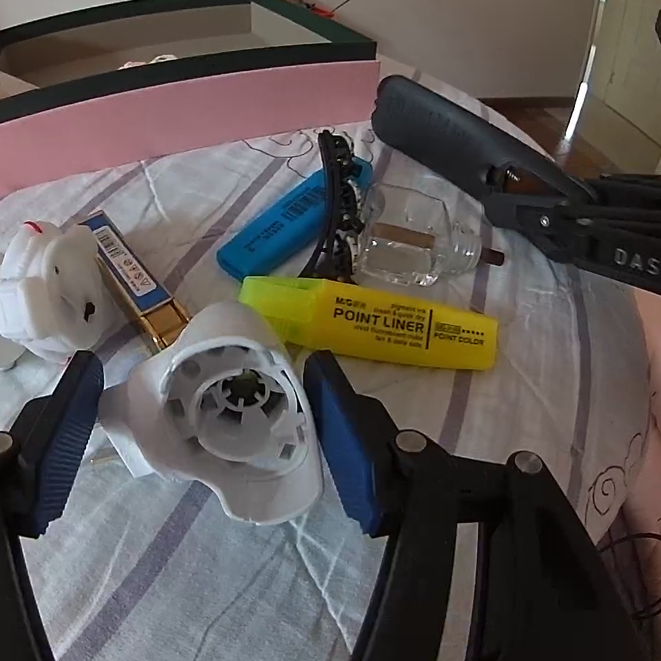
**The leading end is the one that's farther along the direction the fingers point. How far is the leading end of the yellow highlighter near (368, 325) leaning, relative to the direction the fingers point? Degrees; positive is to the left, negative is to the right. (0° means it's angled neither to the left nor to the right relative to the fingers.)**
72

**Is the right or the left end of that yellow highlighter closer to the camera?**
left

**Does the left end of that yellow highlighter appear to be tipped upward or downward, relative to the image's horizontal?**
up

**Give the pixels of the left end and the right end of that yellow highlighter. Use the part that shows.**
(239, 298) and (497, 349)

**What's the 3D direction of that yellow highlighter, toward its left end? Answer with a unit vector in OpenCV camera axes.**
[-0.97, -0.21, -0.09]

